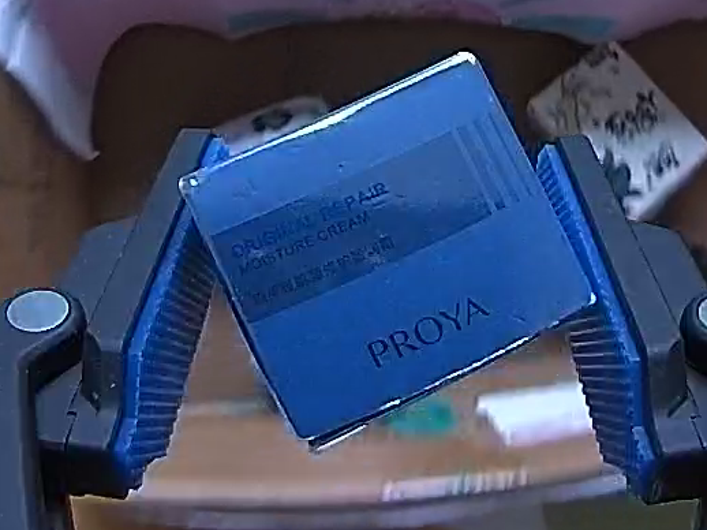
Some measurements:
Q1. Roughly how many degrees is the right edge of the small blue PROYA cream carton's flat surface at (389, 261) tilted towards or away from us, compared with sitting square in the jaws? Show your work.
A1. Normal (right, down, forward): [-0.02, 0.04, -1.00]
Line between the fingertips: [1.00, 0.01, -0.02]
Result: 0 degrees

